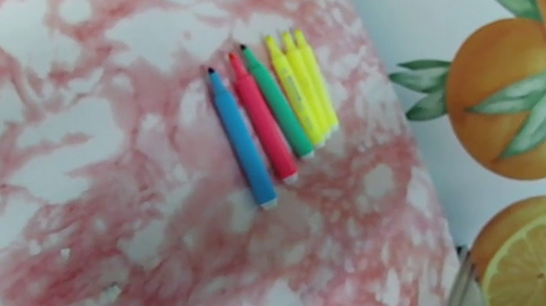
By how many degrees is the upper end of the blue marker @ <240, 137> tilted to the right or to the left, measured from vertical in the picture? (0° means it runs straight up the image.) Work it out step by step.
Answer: Ends: upper <209, 68>; lower <271, 207>
Result: 24 degrees left
